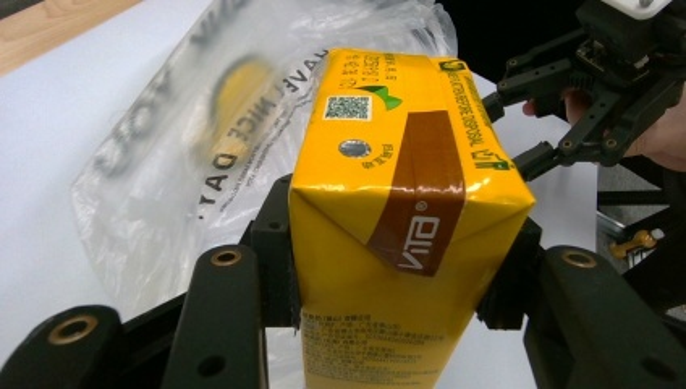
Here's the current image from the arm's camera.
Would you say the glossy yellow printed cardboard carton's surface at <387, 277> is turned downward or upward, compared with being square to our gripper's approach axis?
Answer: down
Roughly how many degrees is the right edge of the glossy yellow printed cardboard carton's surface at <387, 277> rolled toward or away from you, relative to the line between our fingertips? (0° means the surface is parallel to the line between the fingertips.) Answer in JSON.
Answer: {"direction": "toward", "degrees": 3}
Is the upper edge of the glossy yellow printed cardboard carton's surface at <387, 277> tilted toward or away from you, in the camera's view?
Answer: toward
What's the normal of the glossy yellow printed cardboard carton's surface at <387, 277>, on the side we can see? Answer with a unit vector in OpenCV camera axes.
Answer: [-0.04, 0.61, -0.79]
